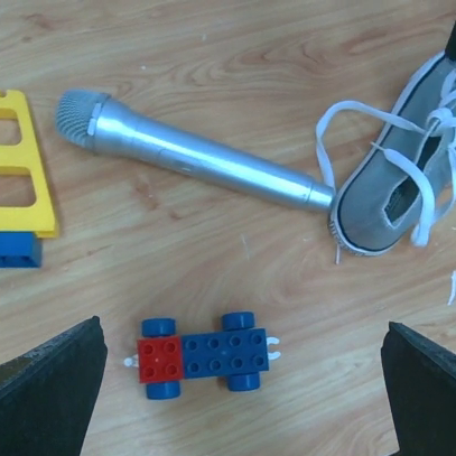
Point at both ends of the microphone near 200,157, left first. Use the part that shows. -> 56,110 and 331,201
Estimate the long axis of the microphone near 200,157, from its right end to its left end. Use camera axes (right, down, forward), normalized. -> [-0.95, -0.29, -0.13]
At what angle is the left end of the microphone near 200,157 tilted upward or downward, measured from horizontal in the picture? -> 18° up.
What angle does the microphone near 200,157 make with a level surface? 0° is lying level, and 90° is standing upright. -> 5°.
